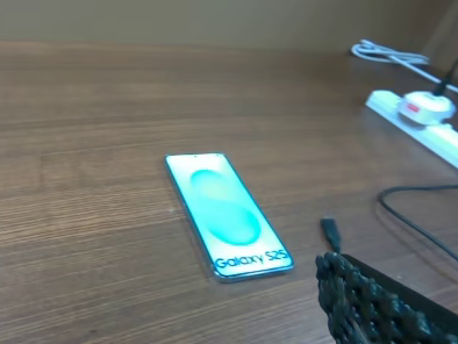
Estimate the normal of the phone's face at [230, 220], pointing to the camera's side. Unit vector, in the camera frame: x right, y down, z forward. [0.27, -0.76, -0.59]
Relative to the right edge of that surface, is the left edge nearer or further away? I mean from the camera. nearer
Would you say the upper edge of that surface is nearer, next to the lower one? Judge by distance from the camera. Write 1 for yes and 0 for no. 0
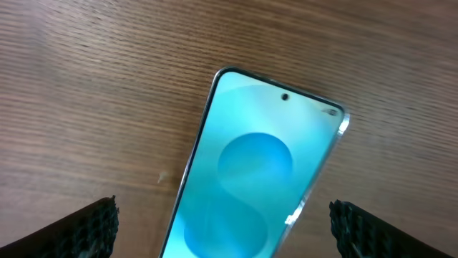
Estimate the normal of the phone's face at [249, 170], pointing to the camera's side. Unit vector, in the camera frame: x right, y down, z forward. [0.02, 0.33, -0.94]
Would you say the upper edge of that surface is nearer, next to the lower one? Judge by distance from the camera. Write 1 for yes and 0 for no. 1
